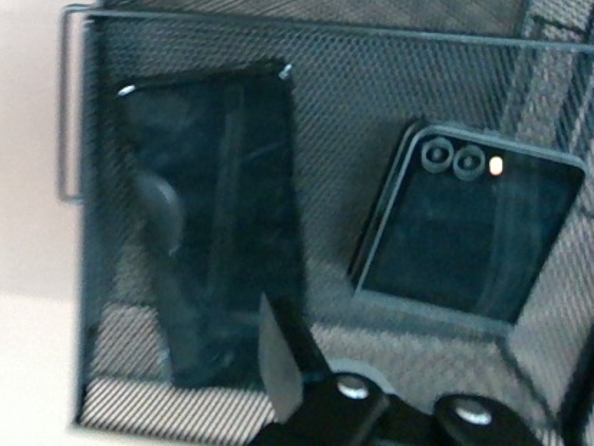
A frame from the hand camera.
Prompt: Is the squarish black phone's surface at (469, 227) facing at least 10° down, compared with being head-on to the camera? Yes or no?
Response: Yes

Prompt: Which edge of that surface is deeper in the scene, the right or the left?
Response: Right

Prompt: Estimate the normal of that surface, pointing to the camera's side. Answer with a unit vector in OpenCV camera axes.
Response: [0.14, 0.46, -0.88]

